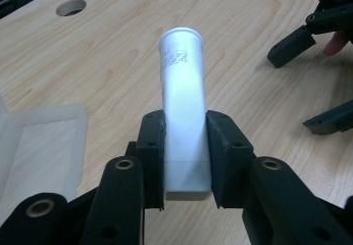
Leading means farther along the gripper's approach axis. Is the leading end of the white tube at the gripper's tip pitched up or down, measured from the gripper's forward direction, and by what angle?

46° up

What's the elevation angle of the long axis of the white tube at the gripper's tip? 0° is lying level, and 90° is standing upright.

8°

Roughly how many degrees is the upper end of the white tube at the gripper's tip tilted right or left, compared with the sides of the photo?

2° left

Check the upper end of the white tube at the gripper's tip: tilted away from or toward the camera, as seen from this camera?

away

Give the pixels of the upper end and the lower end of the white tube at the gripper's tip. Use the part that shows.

(184, 27) and (190, 199)

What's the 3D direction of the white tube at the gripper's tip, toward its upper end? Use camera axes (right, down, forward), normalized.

(-0.01, -0.90, 0.44)

